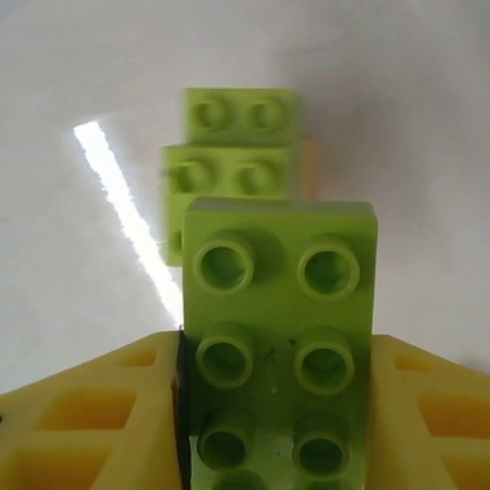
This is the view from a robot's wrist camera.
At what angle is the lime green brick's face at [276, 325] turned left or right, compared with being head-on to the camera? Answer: Left by 4°
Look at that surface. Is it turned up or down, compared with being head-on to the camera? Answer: Down
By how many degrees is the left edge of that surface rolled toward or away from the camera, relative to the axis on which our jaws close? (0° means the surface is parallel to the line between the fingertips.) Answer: Away by 4°
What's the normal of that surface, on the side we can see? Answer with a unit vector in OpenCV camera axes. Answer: (-0.13, 0.26, -0.96)
